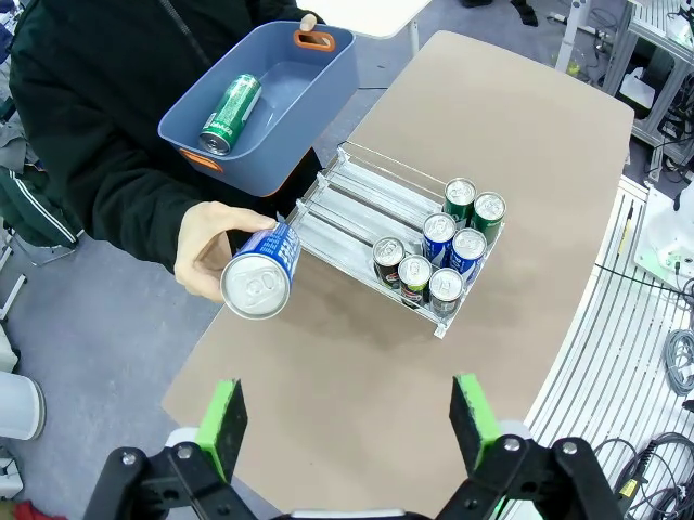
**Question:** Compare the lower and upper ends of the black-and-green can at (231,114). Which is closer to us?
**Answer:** lower

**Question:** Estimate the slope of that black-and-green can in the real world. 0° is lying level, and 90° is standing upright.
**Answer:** 1 degree

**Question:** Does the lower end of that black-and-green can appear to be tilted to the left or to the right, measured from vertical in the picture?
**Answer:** left

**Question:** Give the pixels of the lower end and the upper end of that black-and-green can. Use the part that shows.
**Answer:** (209,152) and (253,77)

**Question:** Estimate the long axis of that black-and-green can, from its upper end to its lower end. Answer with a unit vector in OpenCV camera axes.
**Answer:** x=-0.29, y=0.90, z=-0.32

